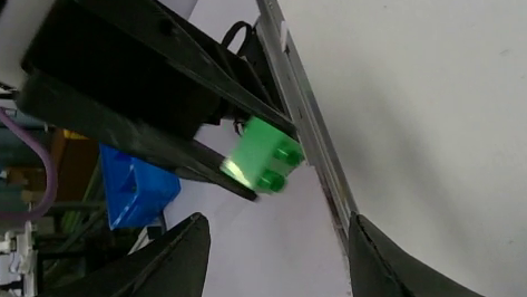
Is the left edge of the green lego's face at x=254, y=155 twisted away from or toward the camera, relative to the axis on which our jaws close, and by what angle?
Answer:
away from the camera by 17°
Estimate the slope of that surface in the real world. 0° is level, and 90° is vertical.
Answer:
37°
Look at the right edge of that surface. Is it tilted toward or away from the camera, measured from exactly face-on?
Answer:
toward the camera
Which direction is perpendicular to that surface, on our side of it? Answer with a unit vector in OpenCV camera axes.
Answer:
[-0.37, -0.16, -0.91]
